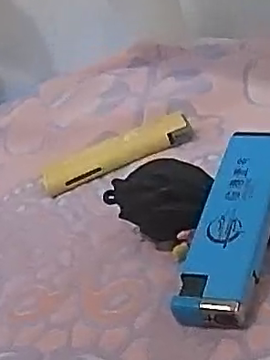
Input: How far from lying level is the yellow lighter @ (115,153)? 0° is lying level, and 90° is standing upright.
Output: 3°.
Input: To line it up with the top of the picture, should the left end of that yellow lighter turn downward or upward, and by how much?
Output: Turn it 23° upward.
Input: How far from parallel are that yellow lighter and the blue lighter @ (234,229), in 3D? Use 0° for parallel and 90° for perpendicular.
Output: 54°.
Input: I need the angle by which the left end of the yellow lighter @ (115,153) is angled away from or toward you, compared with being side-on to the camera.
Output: 0°.
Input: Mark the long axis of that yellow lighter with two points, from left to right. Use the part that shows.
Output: (43,186) and (188,123)
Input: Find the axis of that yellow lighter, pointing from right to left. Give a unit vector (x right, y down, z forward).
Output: (-0.92, 0.39, -0.01)
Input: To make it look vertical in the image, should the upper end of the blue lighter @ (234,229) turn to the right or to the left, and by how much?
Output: Turn it 17° to the left.
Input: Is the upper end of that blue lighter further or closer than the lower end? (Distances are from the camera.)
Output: Further.
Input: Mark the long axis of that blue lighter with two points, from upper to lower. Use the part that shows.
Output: (266,129) and (205,331)
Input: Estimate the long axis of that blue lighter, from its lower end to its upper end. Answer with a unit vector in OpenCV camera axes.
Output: (0.31, -0.75, 0.59)
